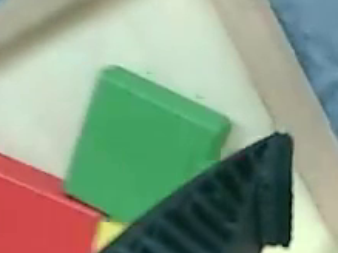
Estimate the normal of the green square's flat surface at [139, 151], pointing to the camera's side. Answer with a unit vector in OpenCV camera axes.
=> (-0.45, 0.28, -0.85)
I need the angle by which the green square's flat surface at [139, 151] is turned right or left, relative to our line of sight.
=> left by 30 degrees
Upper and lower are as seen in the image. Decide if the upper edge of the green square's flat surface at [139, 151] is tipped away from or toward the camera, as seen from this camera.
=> toward the camera
